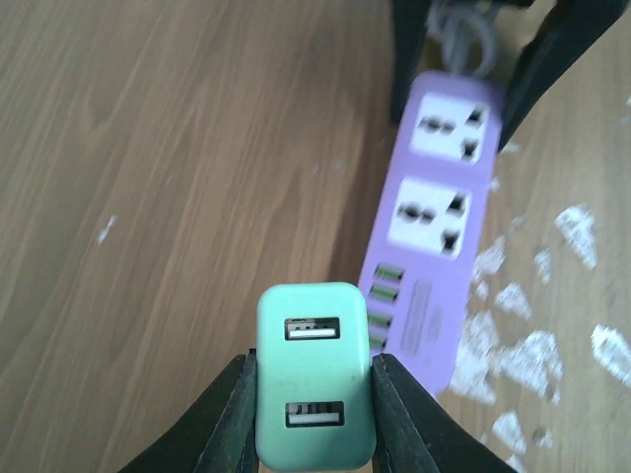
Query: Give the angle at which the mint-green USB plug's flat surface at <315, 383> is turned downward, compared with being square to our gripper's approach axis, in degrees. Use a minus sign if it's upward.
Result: -45
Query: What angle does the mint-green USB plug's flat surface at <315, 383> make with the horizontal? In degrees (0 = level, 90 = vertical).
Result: 6 deg
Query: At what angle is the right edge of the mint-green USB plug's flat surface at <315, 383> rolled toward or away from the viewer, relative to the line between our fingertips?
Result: 1 deg toward
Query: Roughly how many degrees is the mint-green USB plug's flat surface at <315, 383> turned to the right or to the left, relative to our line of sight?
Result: 1 deg left
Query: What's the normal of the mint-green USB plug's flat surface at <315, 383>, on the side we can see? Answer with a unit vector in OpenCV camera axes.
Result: [-0.02, -0.34, -0.94]
